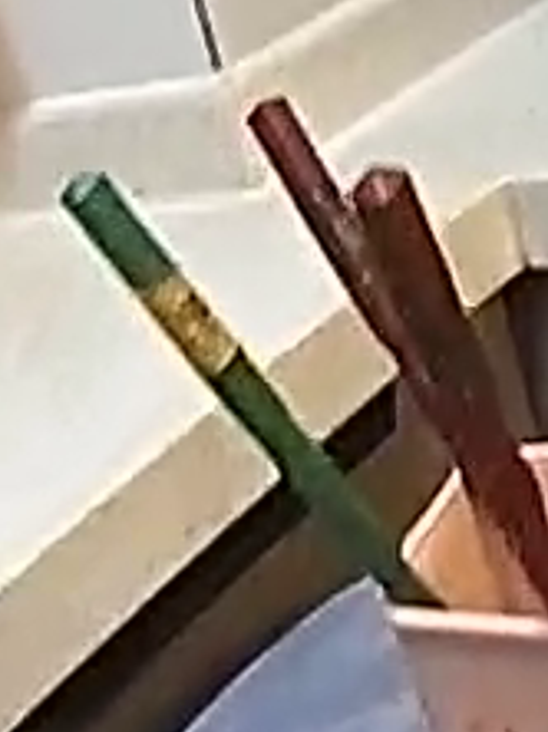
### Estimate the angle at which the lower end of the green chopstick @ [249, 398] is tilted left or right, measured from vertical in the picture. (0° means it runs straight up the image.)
39° right

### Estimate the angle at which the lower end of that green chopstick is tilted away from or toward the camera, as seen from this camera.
28° away

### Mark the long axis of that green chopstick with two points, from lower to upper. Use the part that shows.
[429, 615] and [75, 179]

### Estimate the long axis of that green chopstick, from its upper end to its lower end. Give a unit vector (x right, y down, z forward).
[0.56, 0.69, 0.46]

